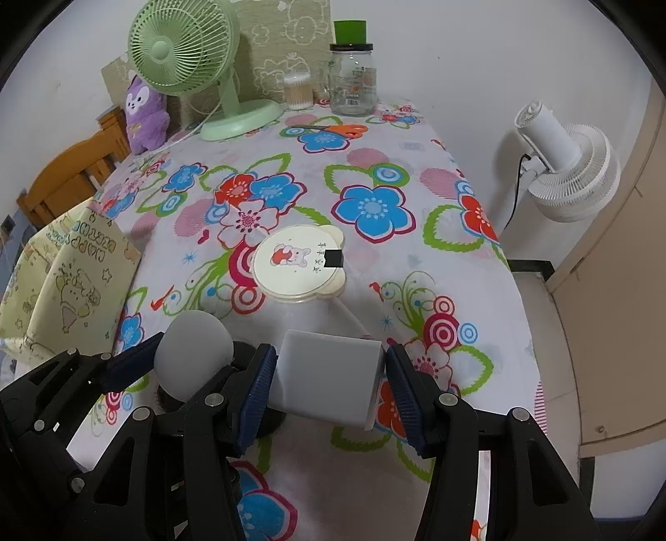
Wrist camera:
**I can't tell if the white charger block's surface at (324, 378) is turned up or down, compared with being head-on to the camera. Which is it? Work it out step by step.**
Normal (right, down, forward): (-0.24, -0.53, -0.82)
Result: up

